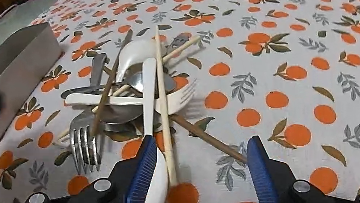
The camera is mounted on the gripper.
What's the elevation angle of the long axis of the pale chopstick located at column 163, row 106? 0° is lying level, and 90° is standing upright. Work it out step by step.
Ends: upper column 157, row 25; lower column 173, row 186
Axis, lower to upper (right, down, forward): x=-0.12, y=-0.78, z=0.61
Up: x=-0.19, y=-0.67, z=-0.71
Result: 7°
